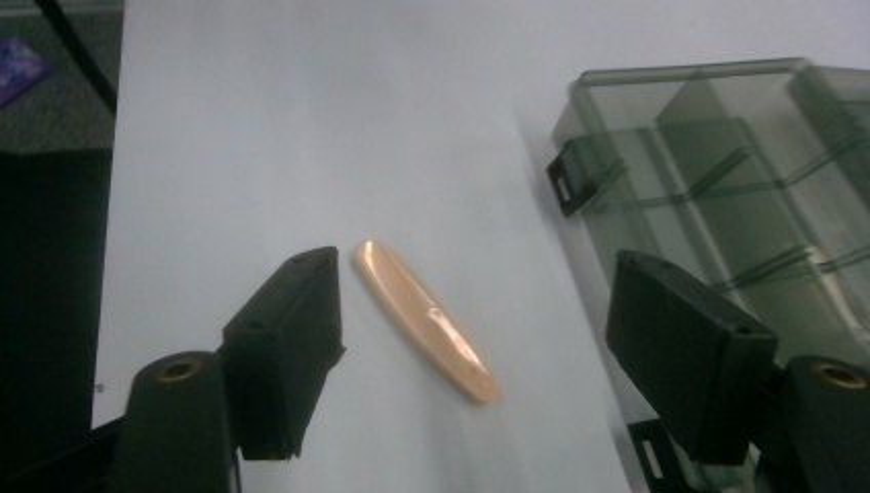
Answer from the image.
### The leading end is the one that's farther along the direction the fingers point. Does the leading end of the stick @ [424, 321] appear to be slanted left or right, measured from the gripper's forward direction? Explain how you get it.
Ends: upper [359, 244]; lower [491, 401]
Axis, lower to upper (right, down, forward): (-0.64, -0.71, 0.29)
Fingers: (-0.01, -0.29, 0.96)
Result: Left.

